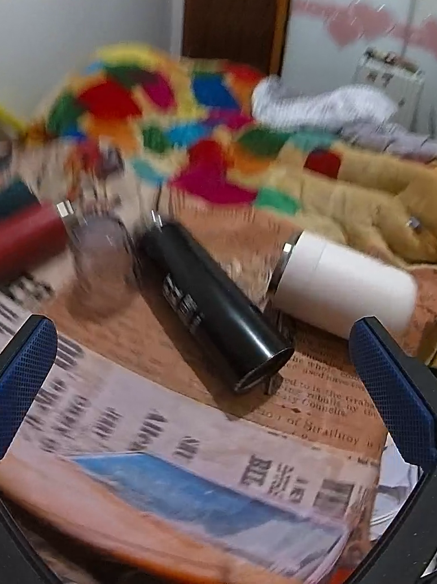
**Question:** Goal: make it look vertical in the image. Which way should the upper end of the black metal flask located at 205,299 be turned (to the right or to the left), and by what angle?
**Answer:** Turn it to the right by 38°.

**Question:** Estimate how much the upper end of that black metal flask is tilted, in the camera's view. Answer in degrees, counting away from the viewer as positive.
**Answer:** 30

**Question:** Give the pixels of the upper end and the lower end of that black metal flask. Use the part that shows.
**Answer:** 143,218 and 268,378

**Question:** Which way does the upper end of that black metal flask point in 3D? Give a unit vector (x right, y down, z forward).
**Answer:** [-0.56, -0.69, 0.45]

